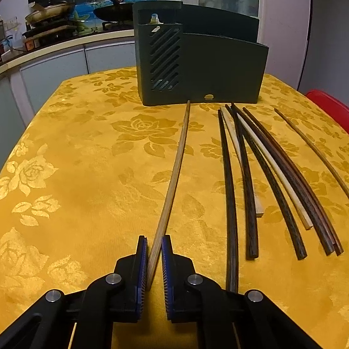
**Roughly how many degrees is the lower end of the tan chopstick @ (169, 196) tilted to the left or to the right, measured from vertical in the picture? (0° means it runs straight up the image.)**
left by 14°

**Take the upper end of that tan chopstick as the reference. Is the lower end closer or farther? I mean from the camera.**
closer

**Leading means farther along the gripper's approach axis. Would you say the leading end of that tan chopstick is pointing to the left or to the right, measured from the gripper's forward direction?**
right

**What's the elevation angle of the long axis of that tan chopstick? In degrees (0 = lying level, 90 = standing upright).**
0°

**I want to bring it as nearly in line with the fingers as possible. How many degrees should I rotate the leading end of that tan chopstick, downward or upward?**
turn it down by 36°

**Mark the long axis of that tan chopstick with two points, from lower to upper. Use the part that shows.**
(145, 290) and (191, 101)

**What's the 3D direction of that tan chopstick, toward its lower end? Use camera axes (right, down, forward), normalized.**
[-0.16, 0.68, -0.71]

